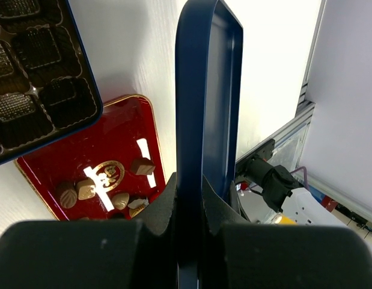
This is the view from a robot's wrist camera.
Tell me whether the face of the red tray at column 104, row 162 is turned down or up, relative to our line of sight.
down
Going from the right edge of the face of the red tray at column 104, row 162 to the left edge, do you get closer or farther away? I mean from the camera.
closer
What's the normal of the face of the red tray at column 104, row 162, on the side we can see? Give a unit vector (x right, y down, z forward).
[0.62, 0.46, -0.64]
